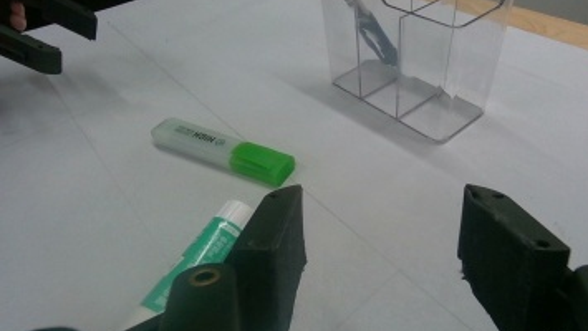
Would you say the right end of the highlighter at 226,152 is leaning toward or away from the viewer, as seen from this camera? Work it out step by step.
Ends: right 291,175; left 153,127
Axis, left to right (right, down, forward): (0.82, 0.27, -0.50)
Result: toward the viewer

